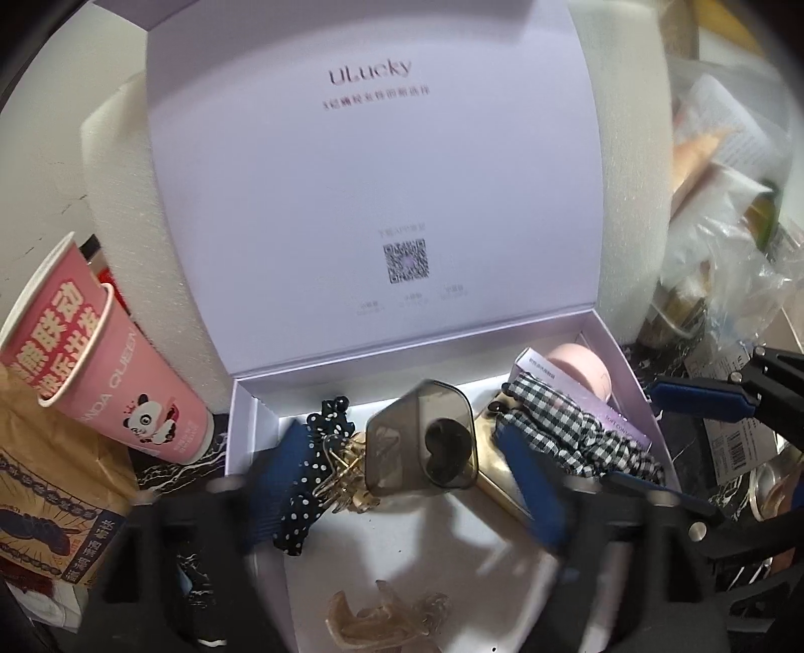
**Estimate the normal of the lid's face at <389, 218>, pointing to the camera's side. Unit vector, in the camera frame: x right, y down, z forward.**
(0.10, 0.47, -0.88)

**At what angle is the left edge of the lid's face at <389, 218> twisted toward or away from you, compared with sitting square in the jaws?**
5° toward

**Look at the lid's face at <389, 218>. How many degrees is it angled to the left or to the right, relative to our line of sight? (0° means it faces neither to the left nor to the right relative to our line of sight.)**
4° right

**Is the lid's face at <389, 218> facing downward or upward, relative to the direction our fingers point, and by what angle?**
15° down

